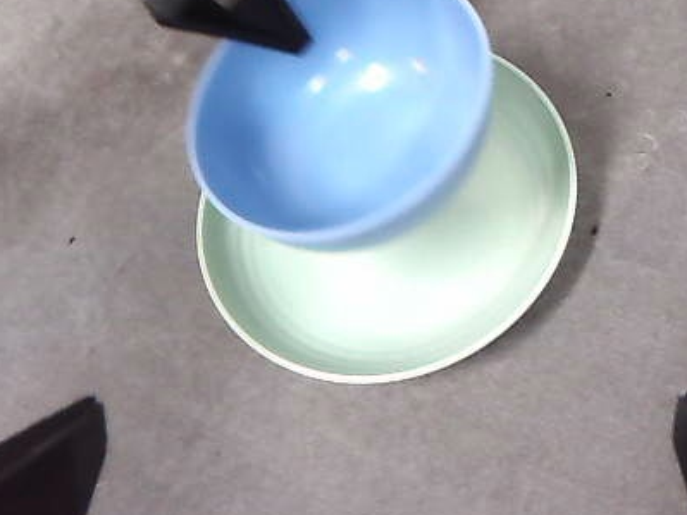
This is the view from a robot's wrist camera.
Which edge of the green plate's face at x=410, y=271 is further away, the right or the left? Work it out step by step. Normal (right, down, forward): (-0.26, -0.42, -0.87)
Result: The left edge
